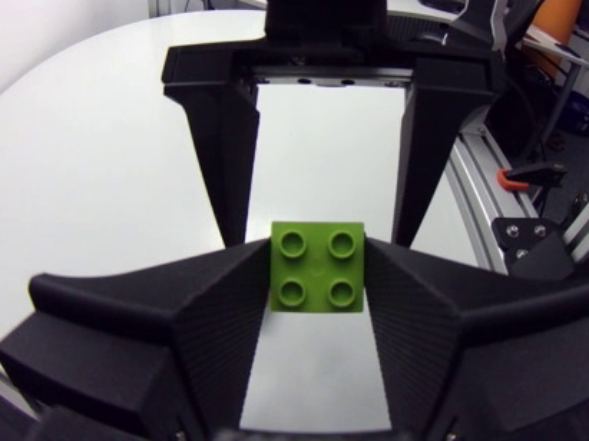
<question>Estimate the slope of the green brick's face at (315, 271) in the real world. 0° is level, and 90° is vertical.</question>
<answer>36 deg</answer>
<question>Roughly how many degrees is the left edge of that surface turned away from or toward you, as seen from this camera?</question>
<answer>2 deg away</answer>
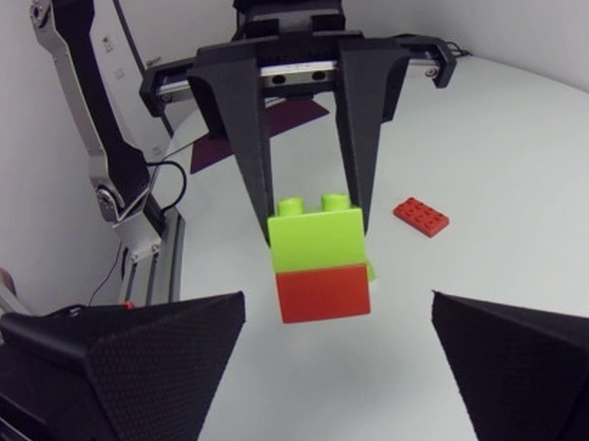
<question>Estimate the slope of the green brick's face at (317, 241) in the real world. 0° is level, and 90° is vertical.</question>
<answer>54 deg</answer>
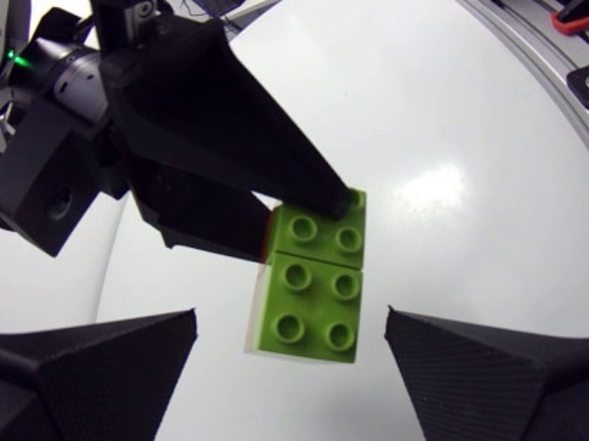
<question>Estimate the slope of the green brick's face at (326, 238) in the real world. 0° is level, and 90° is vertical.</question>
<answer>50 deg</answer>
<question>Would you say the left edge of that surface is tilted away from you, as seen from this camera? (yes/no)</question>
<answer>no</answer>
